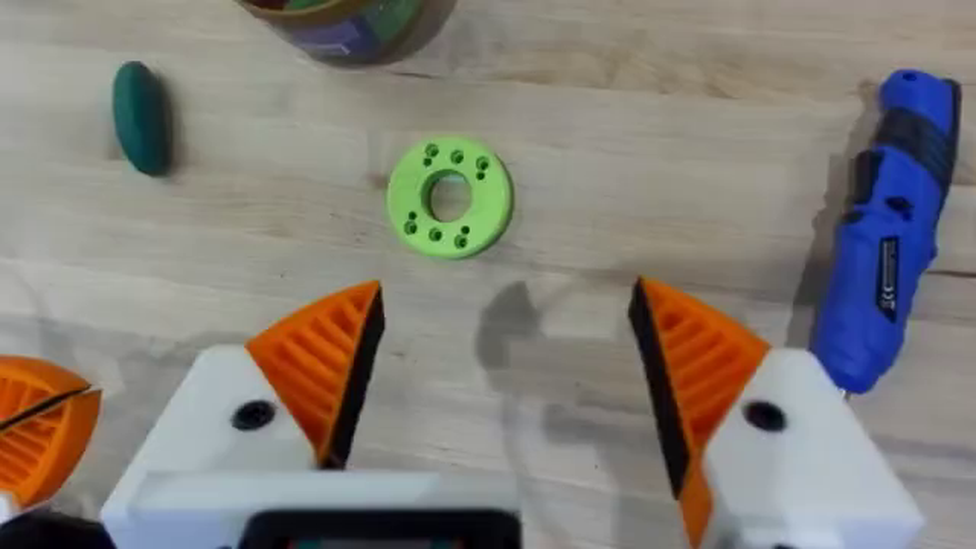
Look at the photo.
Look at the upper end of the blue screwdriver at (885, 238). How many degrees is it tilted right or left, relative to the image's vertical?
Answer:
16° right
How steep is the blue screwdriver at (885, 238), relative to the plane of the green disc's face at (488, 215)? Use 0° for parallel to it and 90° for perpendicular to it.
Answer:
4°
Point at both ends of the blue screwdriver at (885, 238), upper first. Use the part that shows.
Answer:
(933, 71) and (842, 391)
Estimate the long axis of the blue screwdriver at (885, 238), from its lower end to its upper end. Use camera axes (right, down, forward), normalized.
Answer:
(0.32, -0.95, 0.06)
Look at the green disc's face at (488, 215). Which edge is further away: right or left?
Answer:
The left edge
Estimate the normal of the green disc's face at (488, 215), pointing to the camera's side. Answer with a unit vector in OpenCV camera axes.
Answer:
(-0.16, -0.04, -0.99)
